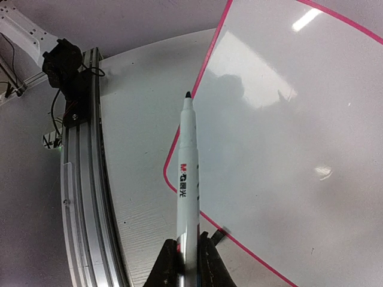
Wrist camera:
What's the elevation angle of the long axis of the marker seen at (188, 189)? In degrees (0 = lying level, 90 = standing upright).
8 deg
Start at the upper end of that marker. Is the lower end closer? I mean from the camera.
yes
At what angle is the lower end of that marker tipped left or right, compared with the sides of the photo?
0 deg
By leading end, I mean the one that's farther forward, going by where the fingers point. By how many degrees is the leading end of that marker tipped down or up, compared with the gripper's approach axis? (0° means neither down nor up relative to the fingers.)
40 deg up
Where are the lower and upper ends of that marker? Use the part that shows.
(189, 286) and (188, 92)
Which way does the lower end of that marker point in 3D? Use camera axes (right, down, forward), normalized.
[0.01, 0.92, -0.40]
